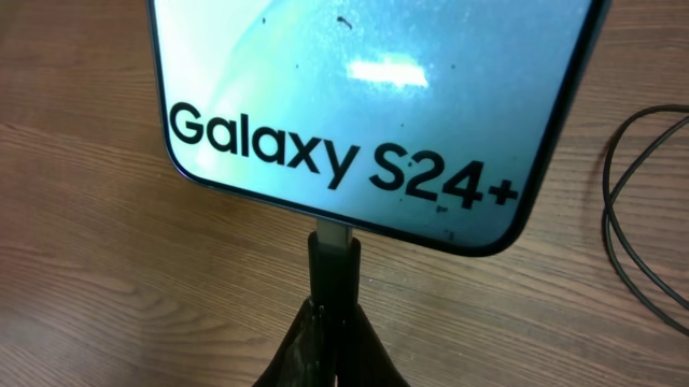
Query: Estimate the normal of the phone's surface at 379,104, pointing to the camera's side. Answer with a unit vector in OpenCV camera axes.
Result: [-0.26, 0.37, -0.89]
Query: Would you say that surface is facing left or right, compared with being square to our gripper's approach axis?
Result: Left
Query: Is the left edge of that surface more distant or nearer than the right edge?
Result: More distant
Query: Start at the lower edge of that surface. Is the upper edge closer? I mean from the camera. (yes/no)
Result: Yes
